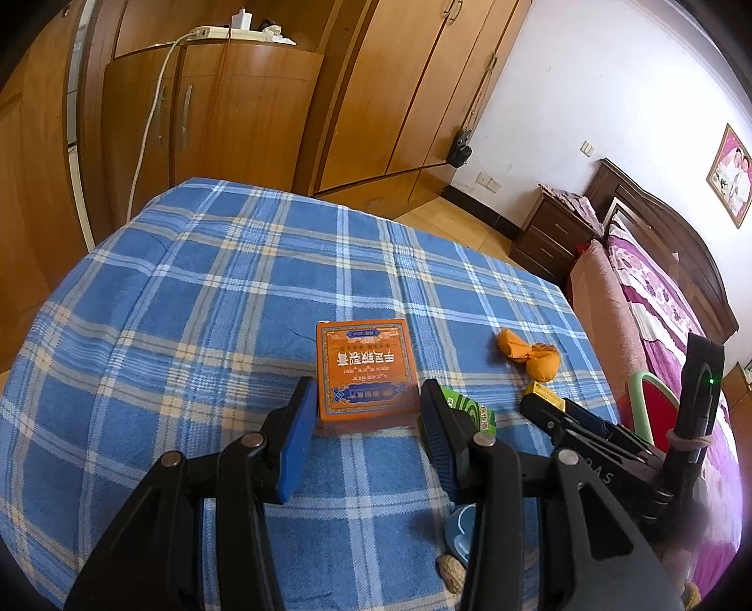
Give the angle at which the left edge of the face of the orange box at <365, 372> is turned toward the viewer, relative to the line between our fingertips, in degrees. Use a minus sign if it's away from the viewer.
4

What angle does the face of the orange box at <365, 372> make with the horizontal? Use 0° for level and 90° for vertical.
16 degrees.

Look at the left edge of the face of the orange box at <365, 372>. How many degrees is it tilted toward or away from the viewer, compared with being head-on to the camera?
4 degrees toward.

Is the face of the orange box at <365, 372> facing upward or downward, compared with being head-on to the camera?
Up.

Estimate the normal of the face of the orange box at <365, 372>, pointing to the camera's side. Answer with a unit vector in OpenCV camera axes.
(0.10, -0.56, -0.82)

